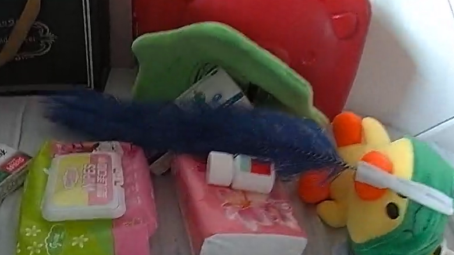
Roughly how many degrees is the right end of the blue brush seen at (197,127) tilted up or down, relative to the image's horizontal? down by 8°
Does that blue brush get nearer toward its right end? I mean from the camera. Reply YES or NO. YES
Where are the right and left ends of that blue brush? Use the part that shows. (345,158) and (46,117)
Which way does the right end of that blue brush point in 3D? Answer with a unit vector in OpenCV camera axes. (0.93, 0.11, -0.36)
